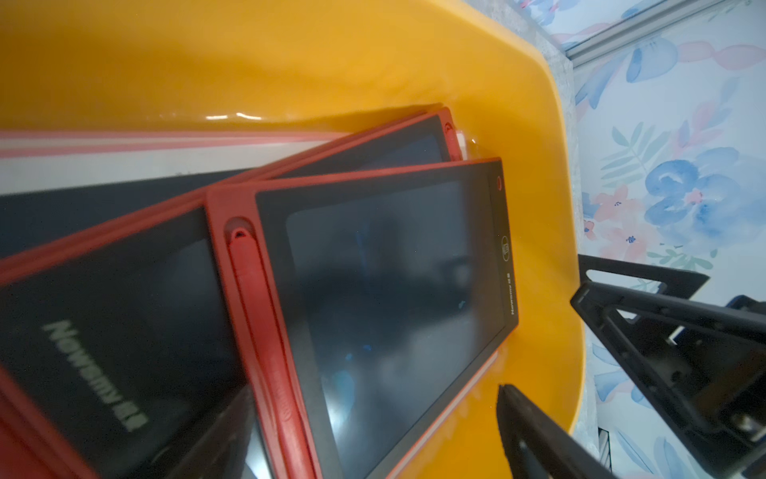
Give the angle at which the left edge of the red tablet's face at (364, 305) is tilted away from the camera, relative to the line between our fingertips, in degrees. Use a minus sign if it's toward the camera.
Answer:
-40
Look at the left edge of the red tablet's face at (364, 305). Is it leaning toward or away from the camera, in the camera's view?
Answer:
toward
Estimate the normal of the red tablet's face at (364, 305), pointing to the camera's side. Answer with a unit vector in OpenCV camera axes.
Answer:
[0.66, -0.02, -0.75]
